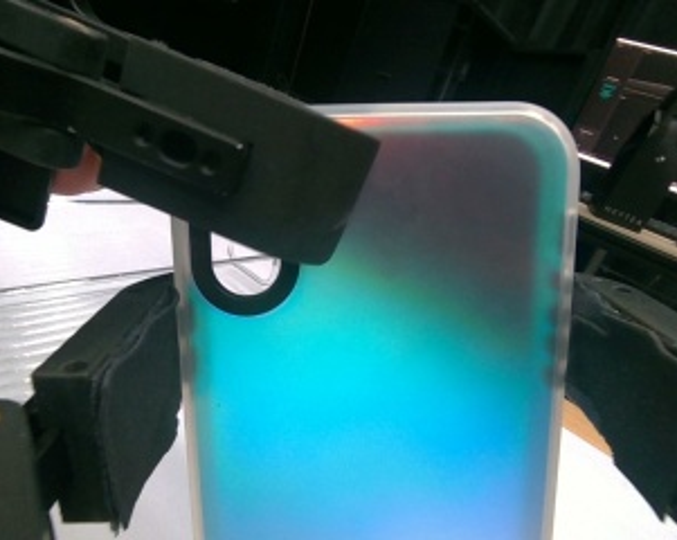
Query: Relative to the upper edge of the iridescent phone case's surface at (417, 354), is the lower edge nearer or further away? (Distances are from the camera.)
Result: further away
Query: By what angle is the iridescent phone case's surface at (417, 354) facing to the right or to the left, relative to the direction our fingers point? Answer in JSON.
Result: {"direction": "left", "degrees": 1}
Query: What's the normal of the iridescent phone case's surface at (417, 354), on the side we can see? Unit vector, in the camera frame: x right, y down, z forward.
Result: [0.00, 0.12, -0.99]
